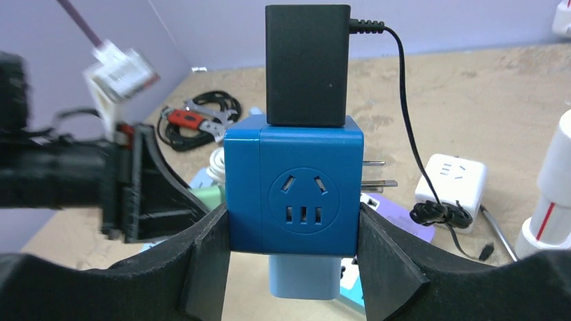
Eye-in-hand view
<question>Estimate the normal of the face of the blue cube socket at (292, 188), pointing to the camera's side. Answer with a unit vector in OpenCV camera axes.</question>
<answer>x=-0.12, y=0.17, z=-0.98</answer>
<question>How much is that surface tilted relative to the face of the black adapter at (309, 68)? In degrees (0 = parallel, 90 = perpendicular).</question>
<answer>4 degrees.</answer>
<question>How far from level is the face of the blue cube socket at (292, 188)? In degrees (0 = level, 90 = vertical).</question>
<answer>54 degrees.</answer>
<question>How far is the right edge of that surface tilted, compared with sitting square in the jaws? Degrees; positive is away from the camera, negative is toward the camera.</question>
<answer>-5</answer>
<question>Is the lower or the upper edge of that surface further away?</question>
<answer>The lower edge.</answer>
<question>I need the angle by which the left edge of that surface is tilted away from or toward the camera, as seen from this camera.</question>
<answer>6 degrees away from the camera.</answer>
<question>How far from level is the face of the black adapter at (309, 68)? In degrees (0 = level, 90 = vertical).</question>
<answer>58 degrees.</answer>
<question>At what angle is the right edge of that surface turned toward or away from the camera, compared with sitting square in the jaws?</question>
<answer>2 degrees toward the camera.</answer>
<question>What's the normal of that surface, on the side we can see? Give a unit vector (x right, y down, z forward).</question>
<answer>x=-0.08, y=0.23, z=-0.97</answer>
